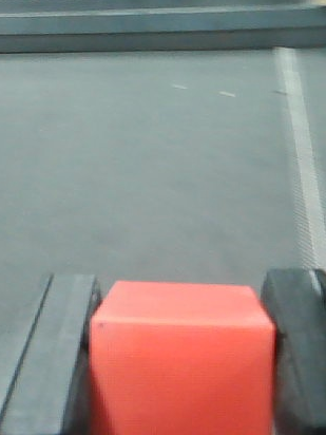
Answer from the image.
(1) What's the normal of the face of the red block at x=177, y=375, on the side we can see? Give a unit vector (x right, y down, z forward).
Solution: (0.02, 0.14, -0.99)
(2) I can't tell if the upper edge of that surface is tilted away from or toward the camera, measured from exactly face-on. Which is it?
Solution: Toward.
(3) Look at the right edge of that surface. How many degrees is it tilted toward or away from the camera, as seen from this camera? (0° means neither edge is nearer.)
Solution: 3° away.
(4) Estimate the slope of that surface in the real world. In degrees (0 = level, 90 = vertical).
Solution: 59°.
